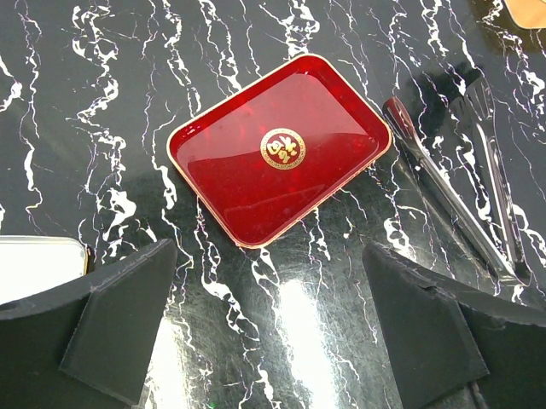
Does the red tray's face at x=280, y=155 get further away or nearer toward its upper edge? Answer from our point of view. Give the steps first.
Normal (right, down, forward): (0.12, -0.29, -0.95)
Result: Further away.

